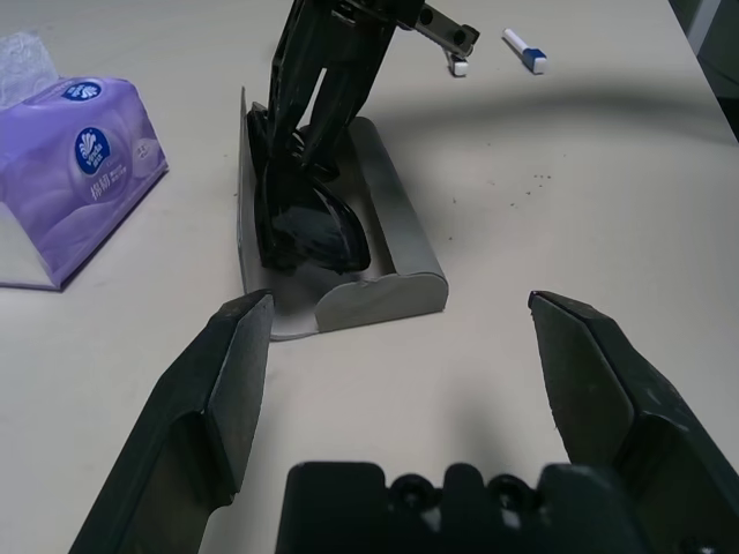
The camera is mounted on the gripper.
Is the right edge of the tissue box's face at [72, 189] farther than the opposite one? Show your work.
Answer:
Normal (right, down, forward): x=0.98, y=0.03, z=-0.18
Result: yes
